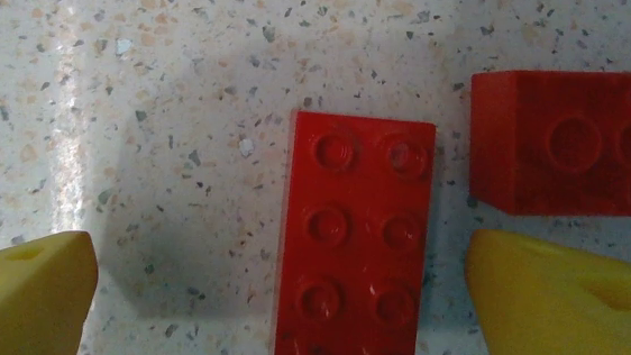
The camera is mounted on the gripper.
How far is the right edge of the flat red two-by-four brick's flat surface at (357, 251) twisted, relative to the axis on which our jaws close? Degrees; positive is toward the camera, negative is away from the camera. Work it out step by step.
Normal (right, down, forward): x=0.13, y=0.20, z=-0.97
Line between the fingertips: x=1.00, y=-0.02, z=0.08
Result: -3
